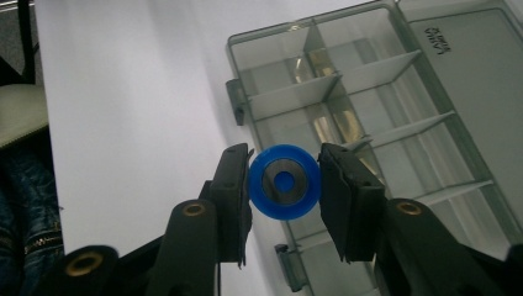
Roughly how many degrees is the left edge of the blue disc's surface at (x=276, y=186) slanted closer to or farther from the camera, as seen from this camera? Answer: closer to the camera by 3 deg
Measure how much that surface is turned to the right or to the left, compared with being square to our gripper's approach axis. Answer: to the left by 1 deg
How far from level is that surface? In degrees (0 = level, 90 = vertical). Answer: 20 deg
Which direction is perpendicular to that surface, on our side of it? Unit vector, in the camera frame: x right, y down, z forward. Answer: x=0.00, y=0.07, z=-1.00
